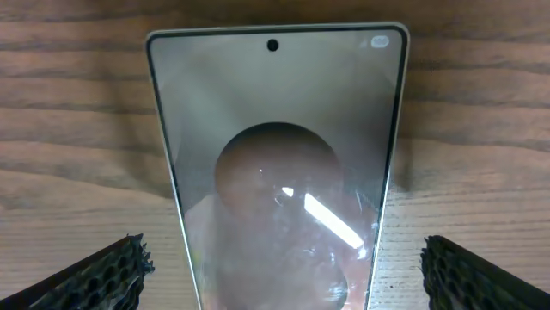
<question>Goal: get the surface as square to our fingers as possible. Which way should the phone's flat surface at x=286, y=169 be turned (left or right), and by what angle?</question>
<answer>turn it right by 2°</answer>
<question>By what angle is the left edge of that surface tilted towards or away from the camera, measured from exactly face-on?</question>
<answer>away from the camera by 1°</answer>
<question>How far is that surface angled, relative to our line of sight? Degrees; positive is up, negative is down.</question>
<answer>-29</answer>
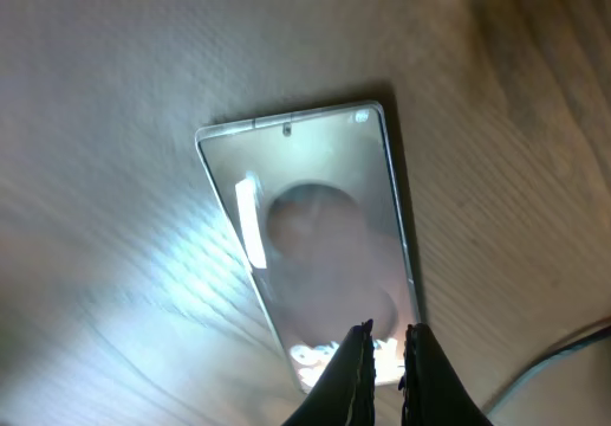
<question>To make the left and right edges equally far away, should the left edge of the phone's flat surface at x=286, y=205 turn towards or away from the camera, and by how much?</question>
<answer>turn it towards the camera by 10°</answer>
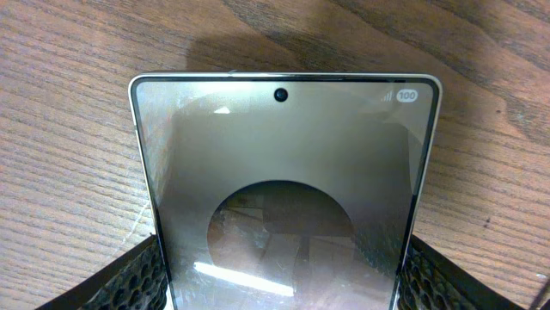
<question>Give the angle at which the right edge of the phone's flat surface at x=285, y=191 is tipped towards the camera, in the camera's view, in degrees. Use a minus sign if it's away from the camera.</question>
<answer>1</answer>
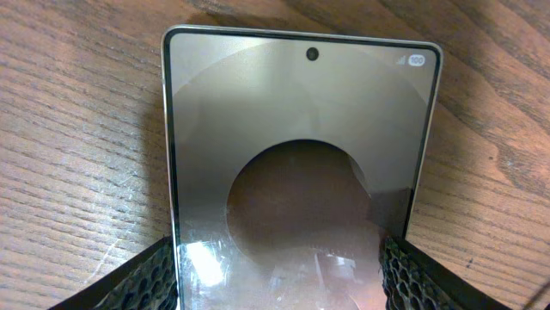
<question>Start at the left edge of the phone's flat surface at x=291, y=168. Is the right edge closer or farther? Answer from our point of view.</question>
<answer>farther</answer>
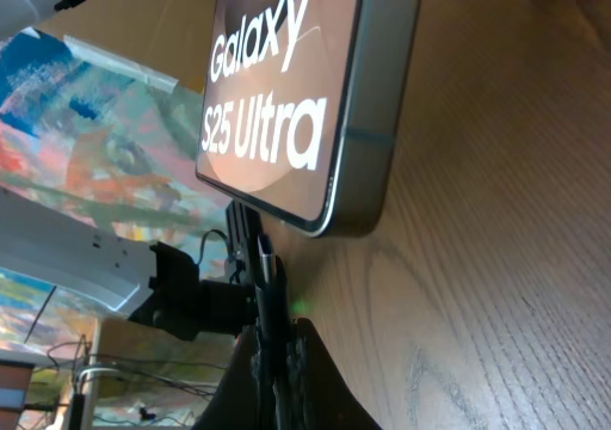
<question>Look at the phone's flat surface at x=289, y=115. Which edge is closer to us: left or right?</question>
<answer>the right edge</answer>
